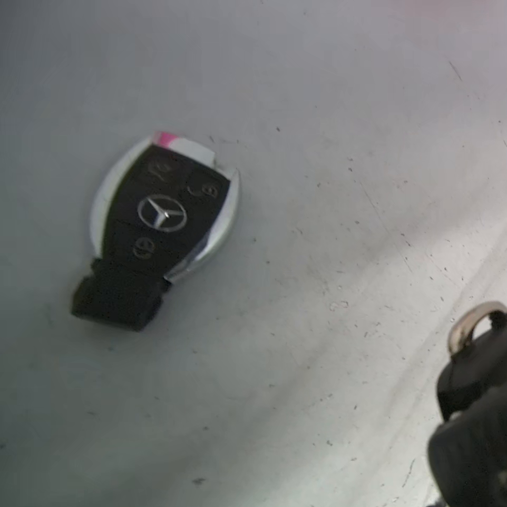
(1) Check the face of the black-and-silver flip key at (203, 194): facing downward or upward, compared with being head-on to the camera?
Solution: Upward
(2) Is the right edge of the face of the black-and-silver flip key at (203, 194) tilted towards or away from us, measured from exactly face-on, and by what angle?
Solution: Away from us by 2 degrees
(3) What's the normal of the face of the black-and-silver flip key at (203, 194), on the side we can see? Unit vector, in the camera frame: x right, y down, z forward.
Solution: x=0.09, y=-0.30, z=-0.95
